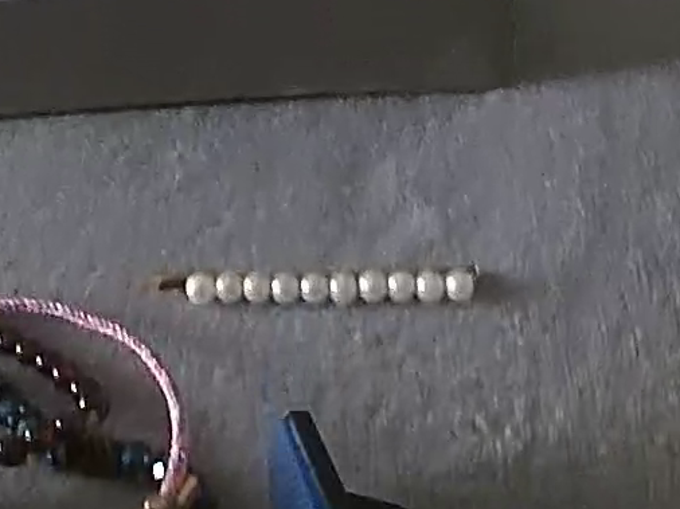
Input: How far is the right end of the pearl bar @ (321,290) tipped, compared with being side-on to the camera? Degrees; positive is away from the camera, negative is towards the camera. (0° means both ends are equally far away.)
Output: -5
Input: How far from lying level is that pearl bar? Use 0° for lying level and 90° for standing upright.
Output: 1°
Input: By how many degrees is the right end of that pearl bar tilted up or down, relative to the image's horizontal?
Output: 1° up
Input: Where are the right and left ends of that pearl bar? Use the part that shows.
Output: (483,287) and (159,291)
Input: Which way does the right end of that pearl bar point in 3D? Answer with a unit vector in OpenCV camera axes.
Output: (1.00, -0.02, -0.07)
